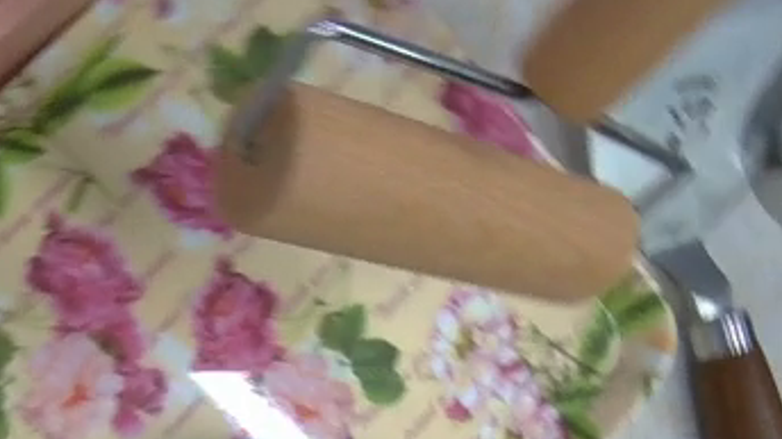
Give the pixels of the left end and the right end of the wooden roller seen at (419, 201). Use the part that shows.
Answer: (222, 142) and (631, 266)
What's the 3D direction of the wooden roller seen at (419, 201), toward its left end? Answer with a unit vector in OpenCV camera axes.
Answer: x=-0.75, y=-0.24, z=-0.61
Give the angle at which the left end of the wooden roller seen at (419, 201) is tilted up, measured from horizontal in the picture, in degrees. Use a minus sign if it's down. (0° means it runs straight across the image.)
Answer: 17
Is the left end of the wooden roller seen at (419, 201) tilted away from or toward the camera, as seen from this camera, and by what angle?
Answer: 40 degrees toward the camera
